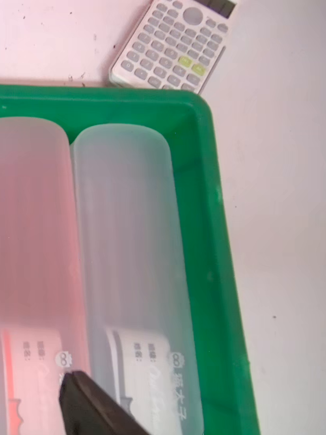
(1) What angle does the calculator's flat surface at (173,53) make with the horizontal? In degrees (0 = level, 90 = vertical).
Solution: 3°.
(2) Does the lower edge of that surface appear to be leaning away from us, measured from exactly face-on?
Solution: No.
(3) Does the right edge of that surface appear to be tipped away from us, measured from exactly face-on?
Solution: Yes.
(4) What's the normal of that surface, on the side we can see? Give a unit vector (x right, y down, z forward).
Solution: (0.64, -0.22, -0.74)
